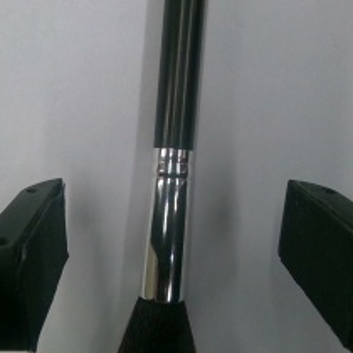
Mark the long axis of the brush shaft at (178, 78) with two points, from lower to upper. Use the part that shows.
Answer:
(174, 148) and (183, 0)
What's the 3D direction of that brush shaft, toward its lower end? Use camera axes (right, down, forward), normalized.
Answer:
[-0.06, 1.00, 0.01]
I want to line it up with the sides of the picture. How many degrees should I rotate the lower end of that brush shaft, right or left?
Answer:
turn it 3 degrees right
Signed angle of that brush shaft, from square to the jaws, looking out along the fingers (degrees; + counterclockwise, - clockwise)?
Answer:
-3
